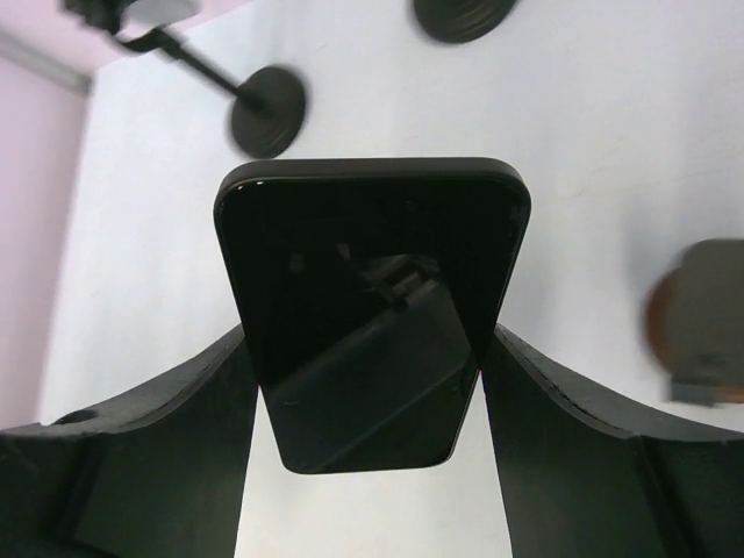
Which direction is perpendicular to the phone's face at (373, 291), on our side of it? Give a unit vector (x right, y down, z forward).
[0.08, 0.65, -0.76]

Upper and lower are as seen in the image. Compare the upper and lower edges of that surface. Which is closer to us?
the upper edge

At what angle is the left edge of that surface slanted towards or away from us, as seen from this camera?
towards us by 6 degrees

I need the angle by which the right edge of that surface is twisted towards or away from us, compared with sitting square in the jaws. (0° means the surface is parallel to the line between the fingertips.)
away from us by 5 degrees

